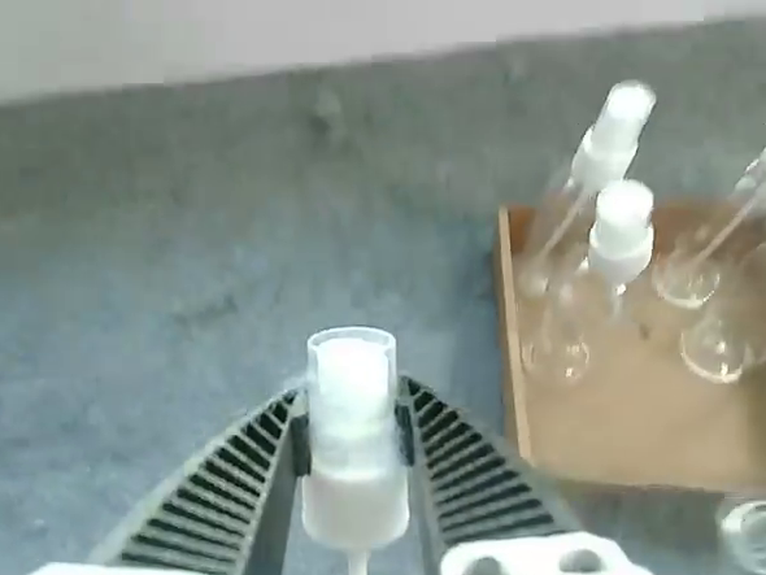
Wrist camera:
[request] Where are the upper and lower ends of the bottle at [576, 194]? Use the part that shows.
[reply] [646, 85] and [513, 290]
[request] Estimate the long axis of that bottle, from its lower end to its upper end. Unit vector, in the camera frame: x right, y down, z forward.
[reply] x=0.01, y=-0.35, z=-0.94
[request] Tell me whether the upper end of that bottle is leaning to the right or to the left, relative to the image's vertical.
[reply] Right
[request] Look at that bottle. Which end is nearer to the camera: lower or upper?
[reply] Upper
